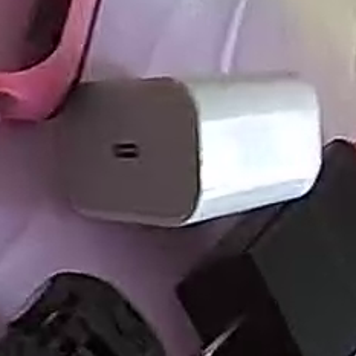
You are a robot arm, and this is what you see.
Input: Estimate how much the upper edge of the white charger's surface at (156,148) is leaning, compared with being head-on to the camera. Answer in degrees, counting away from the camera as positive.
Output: -4
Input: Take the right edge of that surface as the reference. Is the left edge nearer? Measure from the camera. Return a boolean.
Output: false
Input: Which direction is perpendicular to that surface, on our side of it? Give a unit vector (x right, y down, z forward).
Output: x=-0.66, y=0.07, z=-0.75
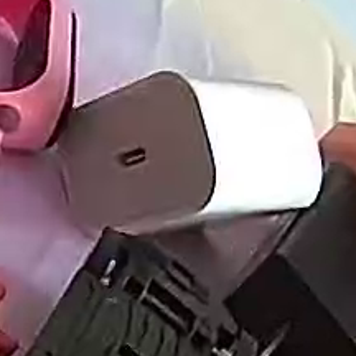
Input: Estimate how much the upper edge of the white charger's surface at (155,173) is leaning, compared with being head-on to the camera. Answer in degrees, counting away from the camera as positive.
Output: -3
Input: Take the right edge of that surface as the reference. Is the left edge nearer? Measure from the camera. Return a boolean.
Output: false
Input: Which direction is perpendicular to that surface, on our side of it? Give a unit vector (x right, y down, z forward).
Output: x=-0.61, y=0.03, z=-0.79
